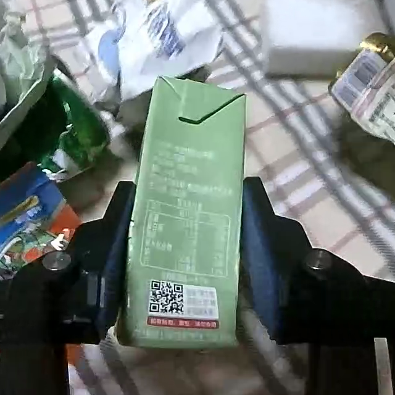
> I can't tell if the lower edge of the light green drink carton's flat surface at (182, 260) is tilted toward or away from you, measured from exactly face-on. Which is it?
Toward.
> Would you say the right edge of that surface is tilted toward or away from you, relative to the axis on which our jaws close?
Away.
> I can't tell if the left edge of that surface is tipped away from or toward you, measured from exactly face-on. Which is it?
Toward.
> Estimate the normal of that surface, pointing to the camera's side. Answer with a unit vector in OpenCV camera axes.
(0.18, -0.41, -0.89)
